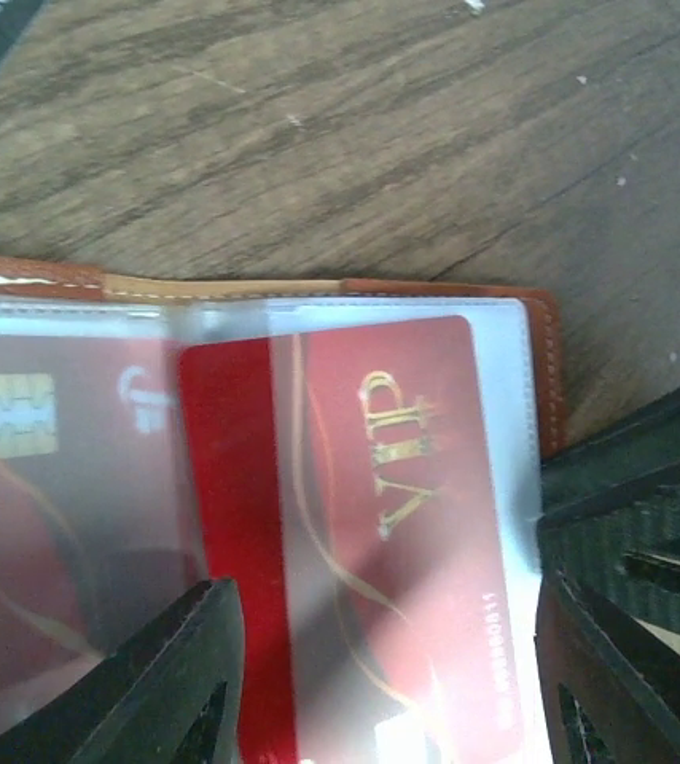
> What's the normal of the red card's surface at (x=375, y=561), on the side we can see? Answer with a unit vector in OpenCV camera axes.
[0.42, -0.07, -0.90]
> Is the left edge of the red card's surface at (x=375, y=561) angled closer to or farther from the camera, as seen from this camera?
closer to the camera
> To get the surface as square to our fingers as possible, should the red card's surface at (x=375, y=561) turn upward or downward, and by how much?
turn it downward by 28 degrees
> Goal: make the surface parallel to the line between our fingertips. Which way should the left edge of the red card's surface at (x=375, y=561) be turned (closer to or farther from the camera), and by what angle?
turn it farther from the camera by 30 degrees
